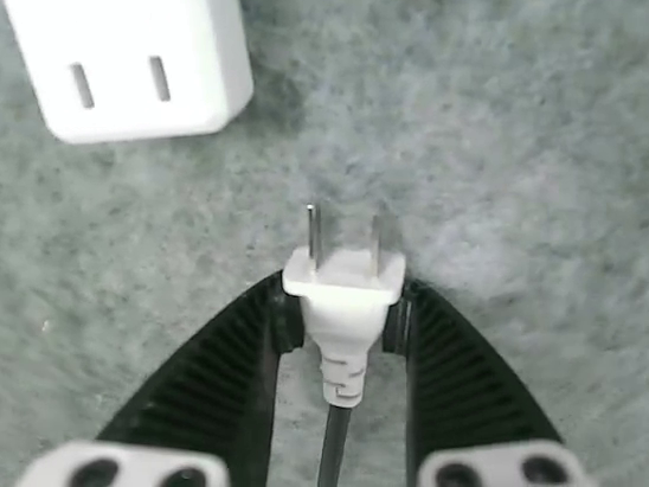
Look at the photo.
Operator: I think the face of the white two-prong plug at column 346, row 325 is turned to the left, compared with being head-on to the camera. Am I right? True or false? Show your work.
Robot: Normal (right, down, forward): x=-0.17, y=0.64, z=-0.75
Result: True
